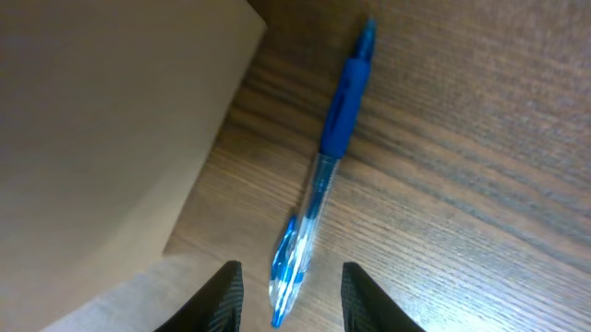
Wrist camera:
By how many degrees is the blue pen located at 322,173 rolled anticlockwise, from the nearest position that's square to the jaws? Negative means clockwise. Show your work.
Ends: upper 374,20; lower 270,325
Axis, lower to upper (right, down, forward): x=0.30, y=-0.93, z=-0.23
Fingers: x=0.00, y=-0.42, z=0.91
Result: -17
